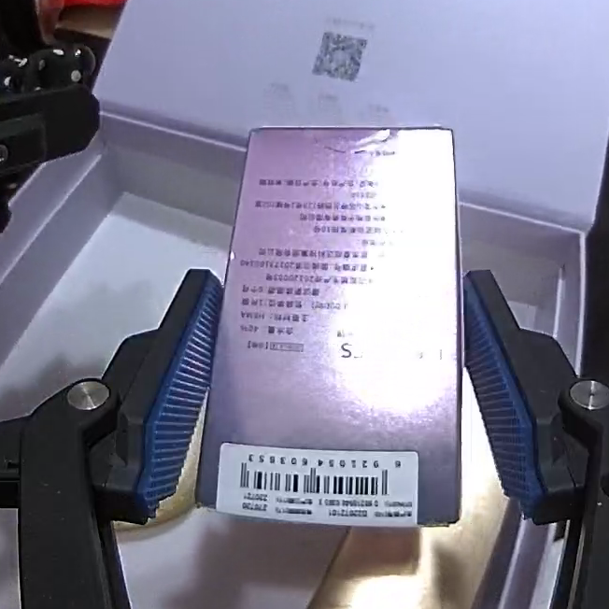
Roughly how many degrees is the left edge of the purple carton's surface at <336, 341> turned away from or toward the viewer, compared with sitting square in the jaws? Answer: 5° away from the viewer.
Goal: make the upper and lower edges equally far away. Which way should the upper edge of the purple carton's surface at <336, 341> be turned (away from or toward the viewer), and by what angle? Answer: Turn it 14° toward the viewer.
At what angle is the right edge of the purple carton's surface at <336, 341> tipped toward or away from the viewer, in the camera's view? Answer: 5° toward the viewer.
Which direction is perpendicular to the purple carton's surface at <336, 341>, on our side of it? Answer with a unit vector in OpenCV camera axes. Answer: [-0.13, -0.31, -0.94]
